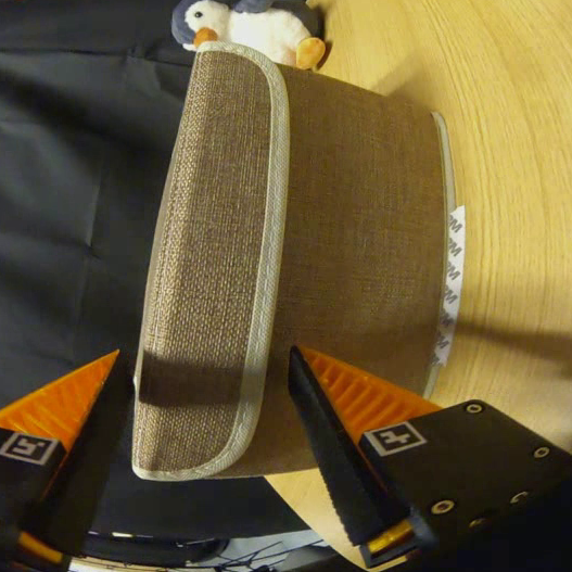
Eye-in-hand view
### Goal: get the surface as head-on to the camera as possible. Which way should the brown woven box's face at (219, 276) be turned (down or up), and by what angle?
turn it 1 degree up

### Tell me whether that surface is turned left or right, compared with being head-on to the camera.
right

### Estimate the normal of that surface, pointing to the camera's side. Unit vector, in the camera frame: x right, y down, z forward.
(0.36, 0.04, -0.93)

